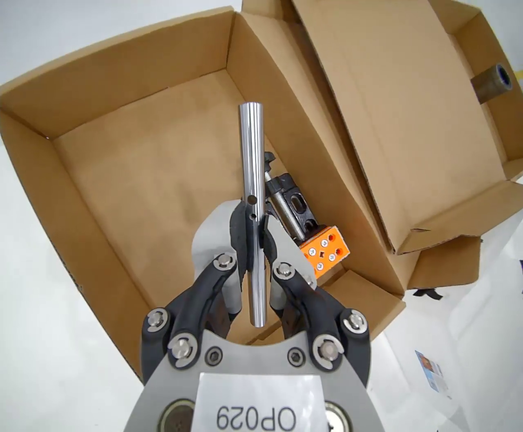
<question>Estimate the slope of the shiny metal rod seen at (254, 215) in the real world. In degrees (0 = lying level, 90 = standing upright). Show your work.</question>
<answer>Ends: lower (258, 327); upper (251, 102)
Axis, upper to lower (right, down, forward): x=0.02, y=0.98, z=0.21
Up: x=0.27, y=-0.10, z=-0.96
Result: 17 degrees</answer>
